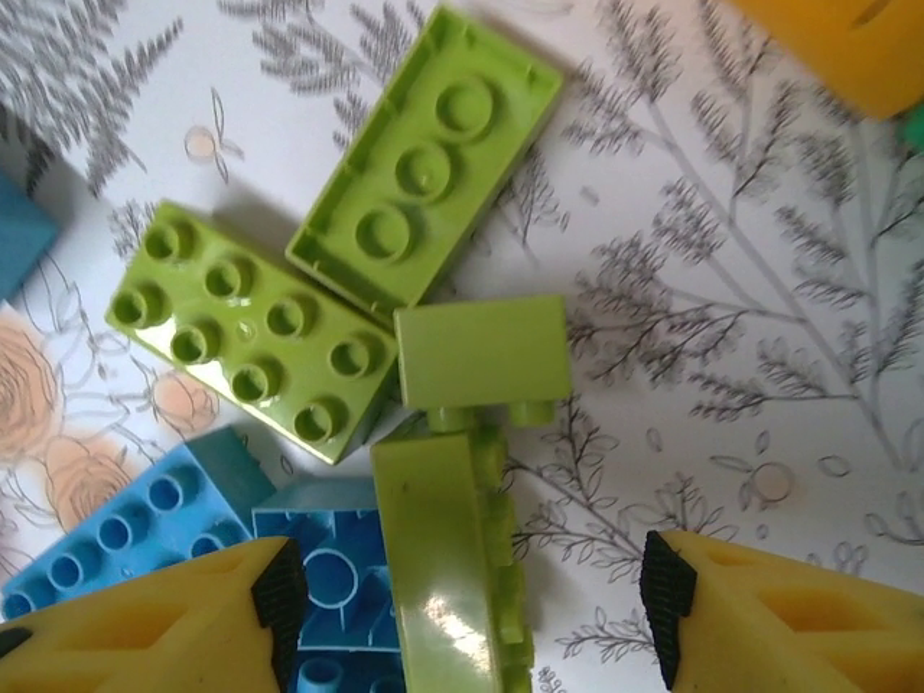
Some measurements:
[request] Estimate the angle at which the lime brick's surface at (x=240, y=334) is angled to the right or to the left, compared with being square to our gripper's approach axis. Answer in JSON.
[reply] {"direction": "left", "degrees": 6}
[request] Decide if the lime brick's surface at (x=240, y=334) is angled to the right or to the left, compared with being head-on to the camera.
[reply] left
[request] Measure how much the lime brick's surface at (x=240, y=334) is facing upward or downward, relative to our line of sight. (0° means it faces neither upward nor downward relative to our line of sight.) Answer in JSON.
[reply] {"direction": "none", "degrees": 0}
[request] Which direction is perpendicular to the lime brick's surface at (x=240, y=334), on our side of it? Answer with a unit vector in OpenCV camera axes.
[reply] (-0.11, 0.02, -0.99)
